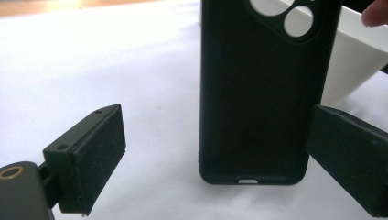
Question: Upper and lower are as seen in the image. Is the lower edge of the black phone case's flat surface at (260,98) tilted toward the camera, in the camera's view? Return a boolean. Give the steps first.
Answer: Normal (right, down, forward): x=-0.03, y=0.34, z=-0.94
Result: False

